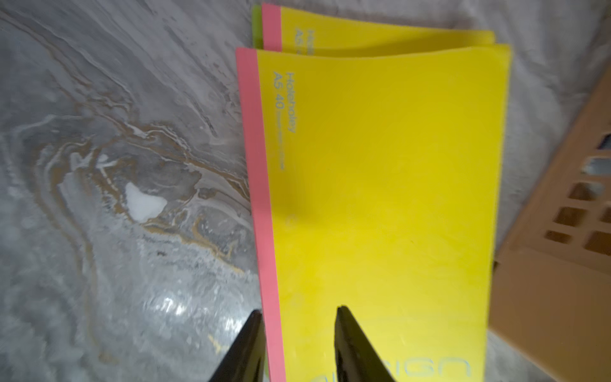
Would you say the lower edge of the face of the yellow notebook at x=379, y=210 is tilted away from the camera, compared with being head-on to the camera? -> Yep
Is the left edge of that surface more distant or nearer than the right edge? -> Nearer
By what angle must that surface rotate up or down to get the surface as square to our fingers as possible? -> Turn it down by 18°
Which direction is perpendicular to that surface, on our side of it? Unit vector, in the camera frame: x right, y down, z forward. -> [0.18, 0.13, -0.97]
